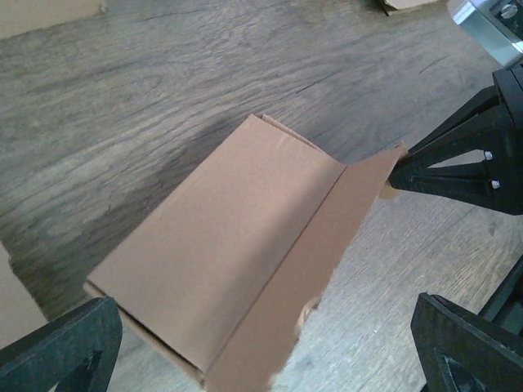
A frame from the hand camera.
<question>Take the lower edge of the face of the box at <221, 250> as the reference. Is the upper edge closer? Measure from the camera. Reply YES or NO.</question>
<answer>NO</answer>
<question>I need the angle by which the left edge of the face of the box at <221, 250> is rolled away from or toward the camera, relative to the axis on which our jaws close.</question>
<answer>toward the camera by 5°</answer>
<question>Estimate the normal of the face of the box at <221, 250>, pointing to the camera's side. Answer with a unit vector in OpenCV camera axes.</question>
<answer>(0.06, -0.52, -0.85)</answer>
